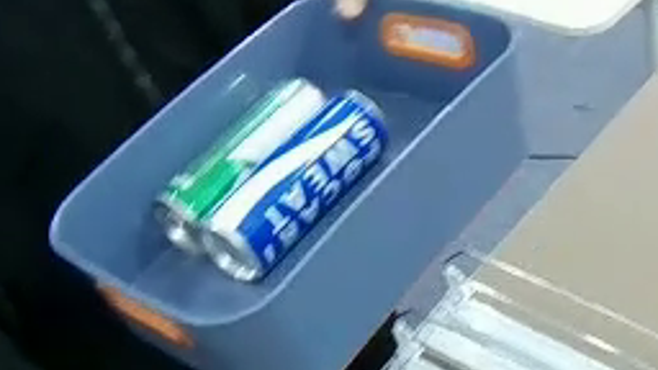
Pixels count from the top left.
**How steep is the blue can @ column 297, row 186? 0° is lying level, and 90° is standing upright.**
0 degrees

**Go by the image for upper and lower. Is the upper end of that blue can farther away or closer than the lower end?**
farther away

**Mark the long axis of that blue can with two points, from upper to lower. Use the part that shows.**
column 376, row 106 and column 220, row 269

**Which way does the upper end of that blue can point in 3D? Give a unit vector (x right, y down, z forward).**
x=0.62, y=-0.65, z=0.44

